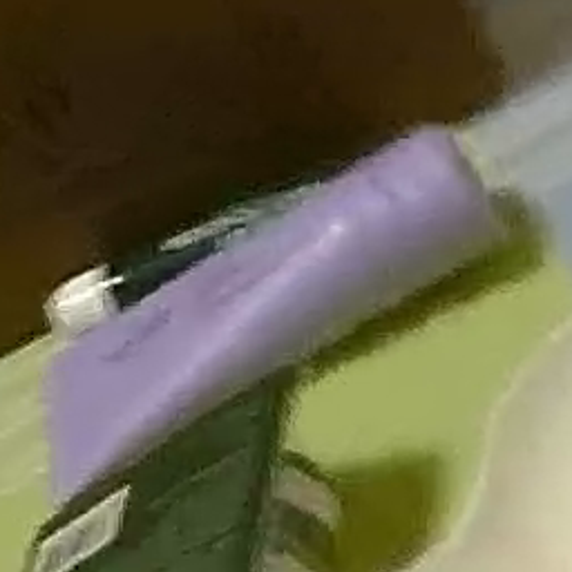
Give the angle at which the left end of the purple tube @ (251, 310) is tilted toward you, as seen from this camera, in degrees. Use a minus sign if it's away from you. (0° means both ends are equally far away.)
-21
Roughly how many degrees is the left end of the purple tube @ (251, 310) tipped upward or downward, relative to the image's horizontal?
32 degrees down
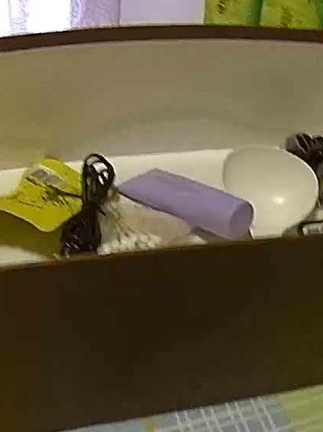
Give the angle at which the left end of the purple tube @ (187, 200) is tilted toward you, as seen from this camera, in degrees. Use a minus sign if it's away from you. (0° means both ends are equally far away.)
-40
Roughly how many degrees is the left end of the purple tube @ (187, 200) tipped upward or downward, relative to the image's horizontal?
20 degrees up
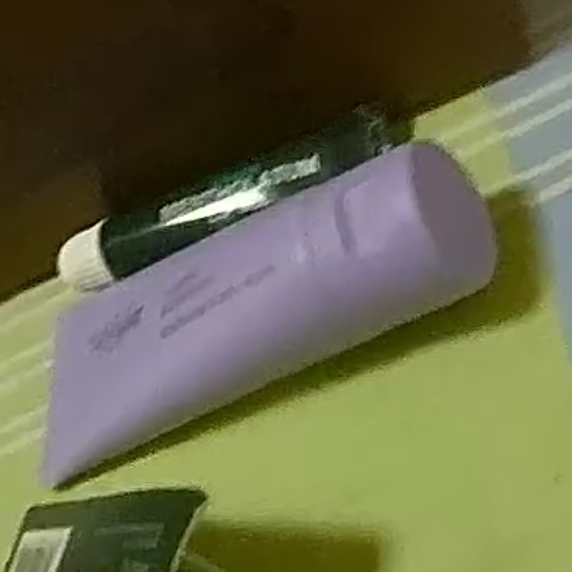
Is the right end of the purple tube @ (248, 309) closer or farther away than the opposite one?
Closer
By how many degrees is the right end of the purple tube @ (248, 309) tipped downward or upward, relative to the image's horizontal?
27 degrees up
